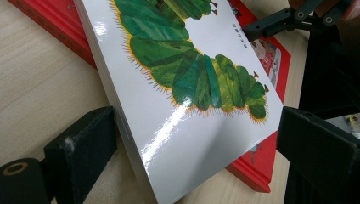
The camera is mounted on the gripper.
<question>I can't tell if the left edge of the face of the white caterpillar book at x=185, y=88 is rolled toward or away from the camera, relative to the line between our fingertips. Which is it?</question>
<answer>toward</answer>
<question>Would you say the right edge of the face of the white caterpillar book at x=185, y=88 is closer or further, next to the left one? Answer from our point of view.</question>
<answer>further</answer>
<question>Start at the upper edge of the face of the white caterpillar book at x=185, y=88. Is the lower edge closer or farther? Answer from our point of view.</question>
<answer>closer</answer>
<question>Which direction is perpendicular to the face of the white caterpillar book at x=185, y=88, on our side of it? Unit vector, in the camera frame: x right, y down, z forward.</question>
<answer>(0.48, -0.31, -0.82)</answer>
